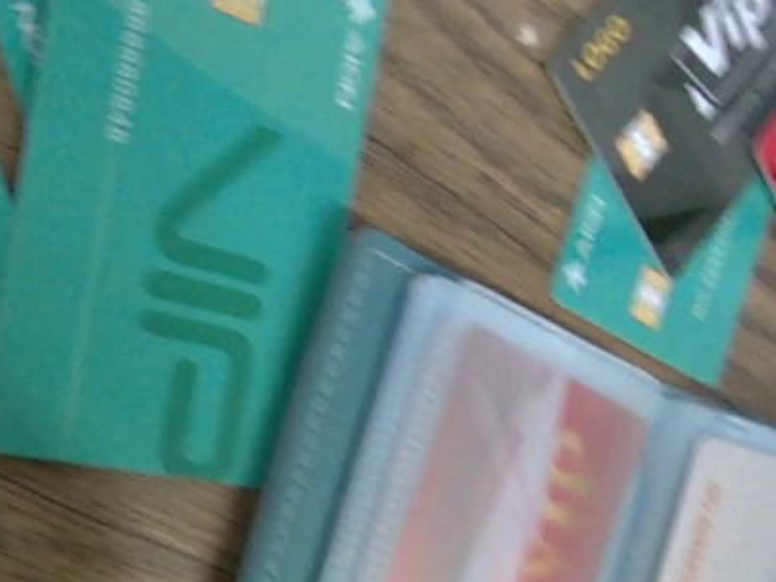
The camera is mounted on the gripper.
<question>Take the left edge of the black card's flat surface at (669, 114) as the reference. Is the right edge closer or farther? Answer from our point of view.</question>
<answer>Farther</answer>
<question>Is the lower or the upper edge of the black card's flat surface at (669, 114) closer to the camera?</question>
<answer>The lower edge</answer>
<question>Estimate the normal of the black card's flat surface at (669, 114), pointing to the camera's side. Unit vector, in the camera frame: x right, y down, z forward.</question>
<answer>[0.60, -0.07, -0.80]</answer>
